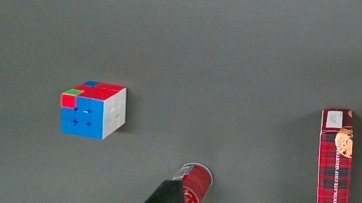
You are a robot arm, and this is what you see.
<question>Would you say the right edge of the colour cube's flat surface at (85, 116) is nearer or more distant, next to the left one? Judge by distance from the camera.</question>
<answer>Nearer</answer>
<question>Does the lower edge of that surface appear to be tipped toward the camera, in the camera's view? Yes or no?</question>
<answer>No</answer>
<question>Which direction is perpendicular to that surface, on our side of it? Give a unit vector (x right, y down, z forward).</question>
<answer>[-0.38, 0.28, -0.88]</answer>
